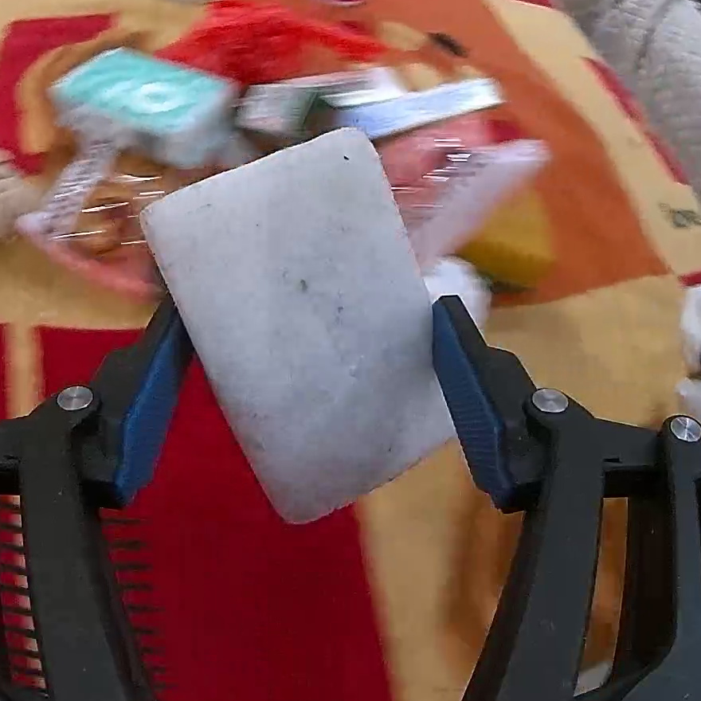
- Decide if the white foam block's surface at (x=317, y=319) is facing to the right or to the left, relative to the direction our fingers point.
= Right
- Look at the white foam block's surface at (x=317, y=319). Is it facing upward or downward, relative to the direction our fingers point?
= Up
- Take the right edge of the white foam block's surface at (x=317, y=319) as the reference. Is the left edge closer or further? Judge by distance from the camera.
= Closer
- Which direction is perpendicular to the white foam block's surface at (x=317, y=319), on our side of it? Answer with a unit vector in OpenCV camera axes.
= x=0.39, y=0.17, z=-0.90
